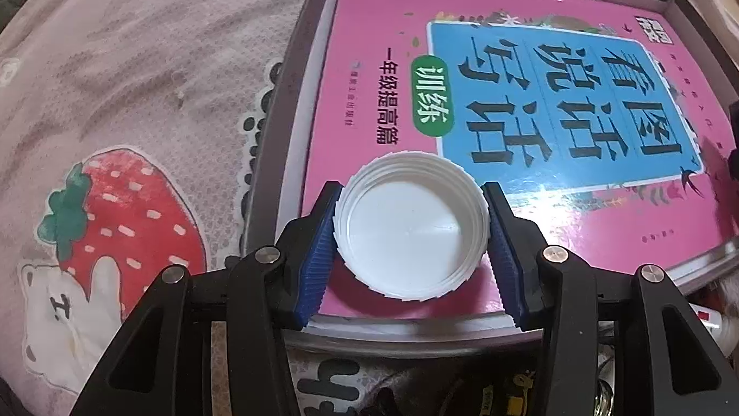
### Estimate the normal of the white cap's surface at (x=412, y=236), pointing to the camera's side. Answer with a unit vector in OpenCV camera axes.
[-0.08, -0.29, -0.95]

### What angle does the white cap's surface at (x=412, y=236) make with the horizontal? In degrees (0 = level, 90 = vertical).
3°.

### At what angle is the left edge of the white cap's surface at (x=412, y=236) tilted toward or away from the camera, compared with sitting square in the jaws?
2° toward the camera.

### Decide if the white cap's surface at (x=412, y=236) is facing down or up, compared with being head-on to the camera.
Up.

